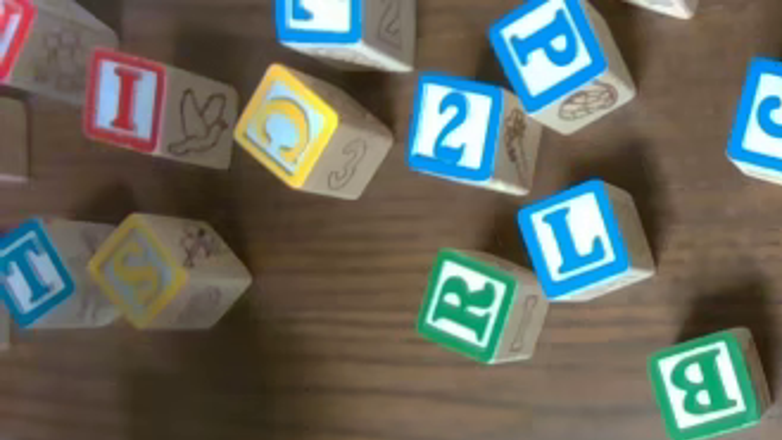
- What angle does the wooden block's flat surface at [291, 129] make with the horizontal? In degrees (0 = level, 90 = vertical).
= 2°
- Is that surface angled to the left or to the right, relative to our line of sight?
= left
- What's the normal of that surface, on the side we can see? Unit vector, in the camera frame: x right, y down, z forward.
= [-0.57, -0.05, -0.82]
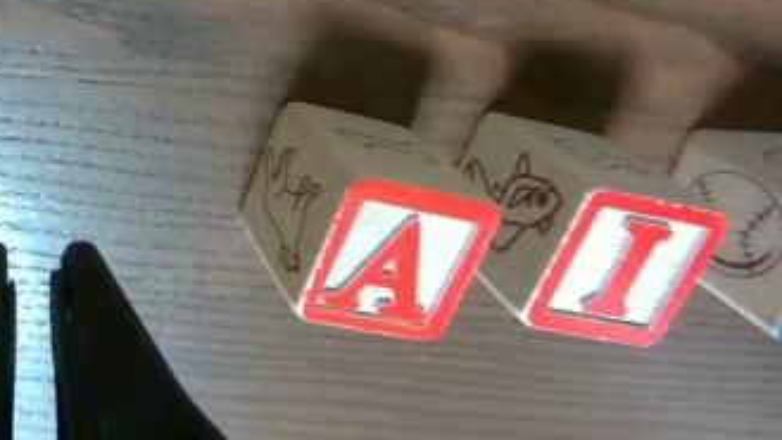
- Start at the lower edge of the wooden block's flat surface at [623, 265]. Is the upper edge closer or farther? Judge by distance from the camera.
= closer
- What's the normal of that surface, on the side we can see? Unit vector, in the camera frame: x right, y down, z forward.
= [0.45, 0.53, -0.72]
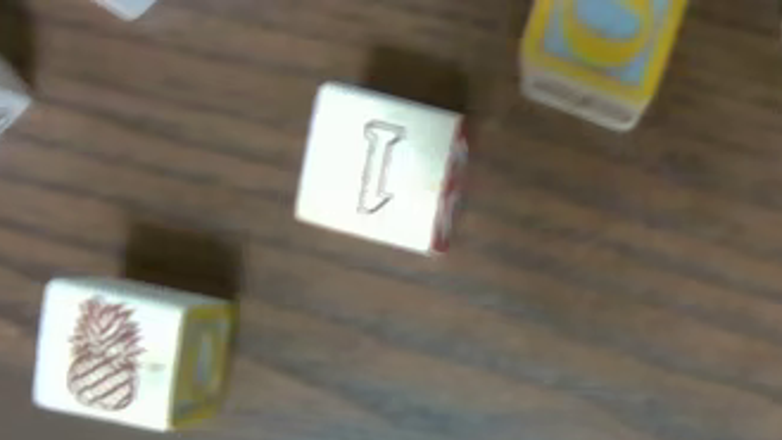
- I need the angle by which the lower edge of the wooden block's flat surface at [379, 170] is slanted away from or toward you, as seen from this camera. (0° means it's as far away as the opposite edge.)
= toward by 7°
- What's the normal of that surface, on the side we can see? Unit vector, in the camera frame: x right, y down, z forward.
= [-0.18, -0.07, -0.98]
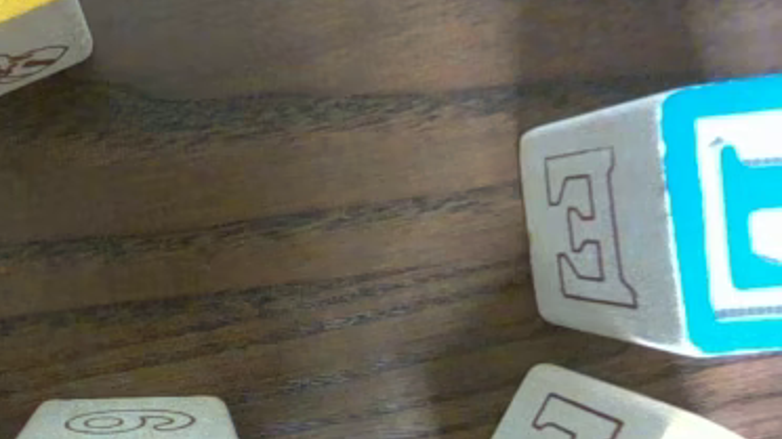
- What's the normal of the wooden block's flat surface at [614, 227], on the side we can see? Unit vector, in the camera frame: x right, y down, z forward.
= [-0.94, 0.10, -0.32]
